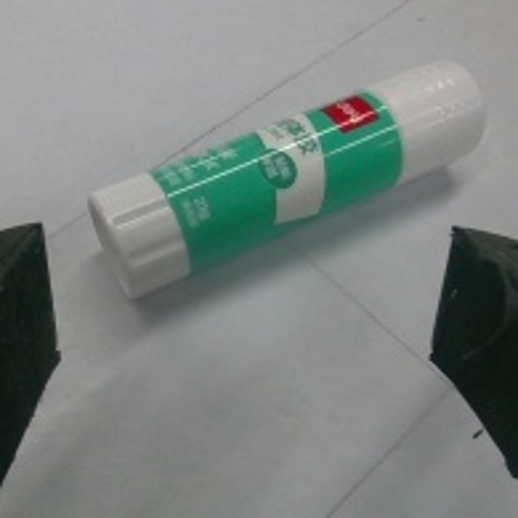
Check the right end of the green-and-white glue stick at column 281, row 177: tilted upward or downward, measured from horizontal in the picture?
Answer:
upward
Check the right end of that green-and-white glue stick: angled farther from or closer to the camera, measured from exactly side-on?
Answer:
farther from the camera
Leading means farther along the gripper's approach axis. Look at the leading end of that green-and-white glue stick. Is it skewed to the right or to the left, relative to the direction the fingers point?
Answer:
to the right
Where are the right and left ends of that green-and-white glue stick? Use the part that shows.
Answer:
column 480, row 94 and column 106, row 250
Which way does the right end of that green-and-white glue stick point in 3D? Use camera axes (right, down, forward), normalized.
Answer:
x=0.87, y=-0.38, z=0.31
